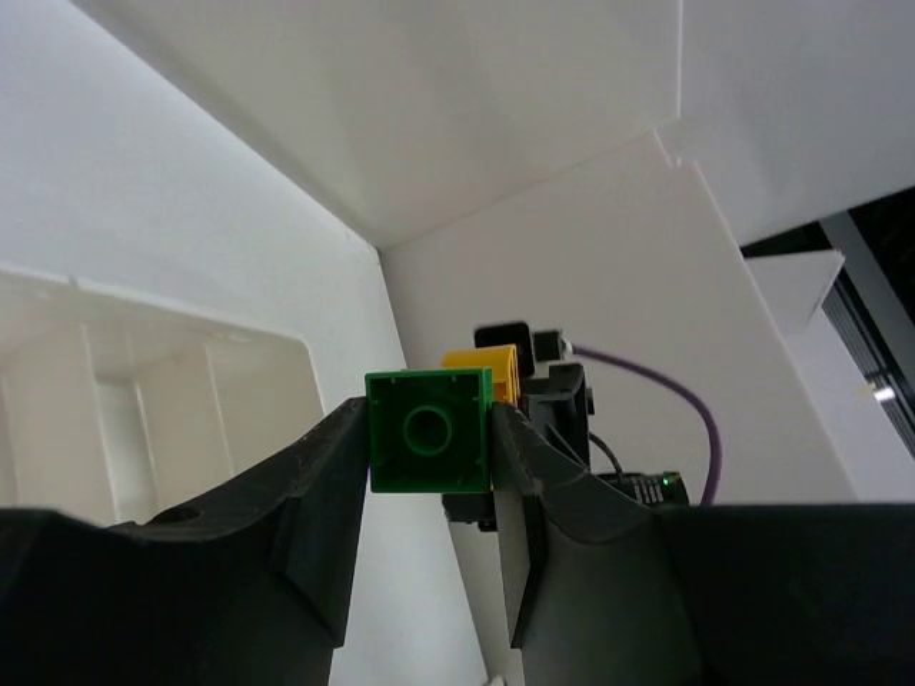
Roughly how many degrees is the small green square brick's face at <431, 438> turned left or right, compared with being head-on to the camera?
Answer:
left by 9 degrees
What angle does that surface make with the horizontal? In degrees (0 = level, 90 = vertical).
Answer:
80 degrees
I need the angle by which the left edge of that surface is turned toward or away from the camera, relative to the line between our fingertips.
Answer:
away by 6 degrees
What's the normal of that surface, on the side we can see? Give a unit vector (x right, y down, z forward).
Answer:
(-0.11, -0.10, -0.99)
